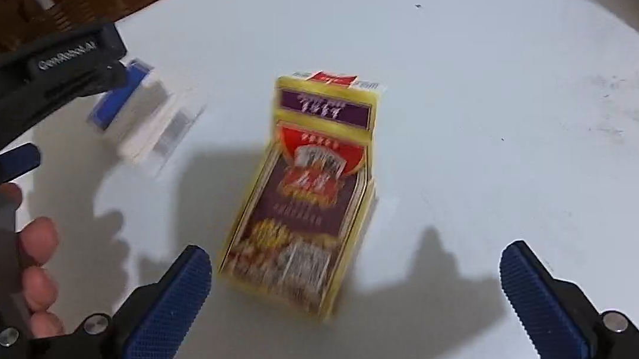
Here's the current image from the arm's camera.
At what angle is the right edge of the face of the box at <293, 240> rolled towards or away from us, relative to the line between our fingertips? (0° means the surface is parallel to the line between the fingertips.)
towards us by 9°
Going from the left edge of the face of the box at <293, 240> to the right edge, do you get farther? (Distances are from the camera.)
no
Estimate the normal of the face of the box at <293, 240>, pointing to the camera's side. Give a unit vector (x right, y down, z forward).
(-0.26, -0.28, -0.92)
